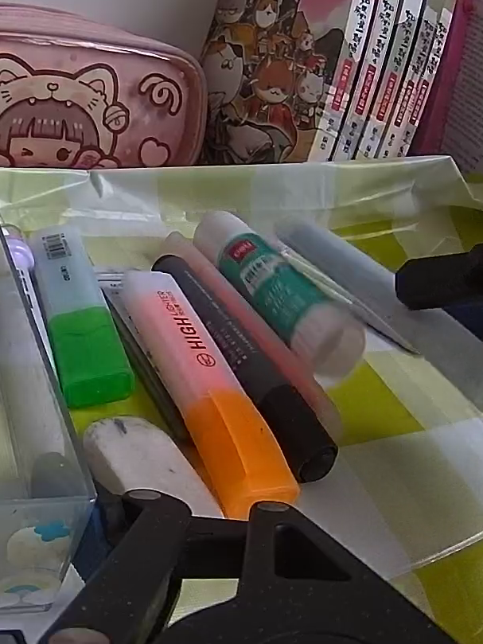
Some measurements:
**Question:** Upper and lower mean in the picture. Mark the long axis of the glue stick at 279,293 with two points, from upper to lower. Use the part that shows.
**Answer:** 201,219 and 351,370

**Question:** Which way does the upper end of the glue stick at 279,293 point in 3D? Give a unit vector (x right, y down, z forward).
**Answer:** [-0.54, -0.58, 0.61]

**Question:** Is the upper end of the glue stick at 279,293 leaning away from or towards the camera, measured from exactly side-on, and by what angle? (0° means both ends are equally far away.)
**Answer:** 38° away from the camera

